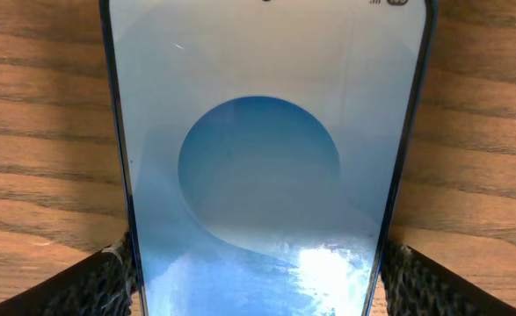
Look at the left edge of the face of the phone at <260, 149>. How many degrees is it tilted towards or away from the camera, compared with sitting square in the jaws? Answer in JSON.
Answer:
{"direction": "none", "degrees": 0}
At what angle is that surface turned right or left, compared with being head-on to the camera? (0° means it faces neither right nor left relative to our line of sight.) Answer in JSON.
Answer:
{"direction": "left", "degrees": 1}
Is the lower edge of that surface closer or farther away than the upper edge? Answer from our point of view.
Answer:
farther away
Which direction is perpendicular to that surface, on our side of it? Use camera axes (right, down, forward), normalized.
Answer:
x=-0.02, y=0.35, z=-0.94
